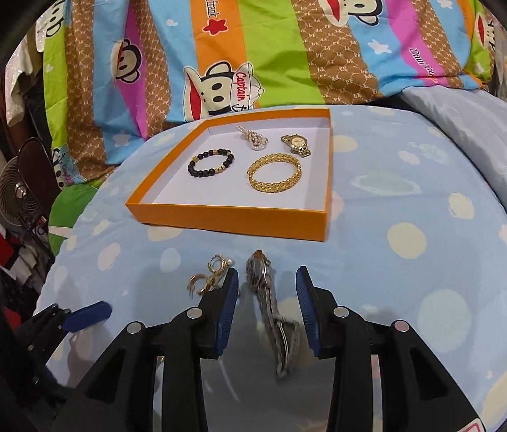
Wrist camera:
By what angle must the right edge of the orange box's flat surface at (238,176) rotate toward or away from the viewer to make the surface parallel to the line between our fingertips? Turn it away from the viewer by 12°
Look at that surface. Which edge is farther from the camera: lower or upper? The upper edge
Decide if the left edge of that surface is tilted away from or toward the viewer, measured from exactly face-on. Away from the viewer
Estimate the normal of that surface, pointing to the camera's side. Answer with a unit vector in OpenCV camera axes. x=-0.24, y=-0.66, z=-0.71
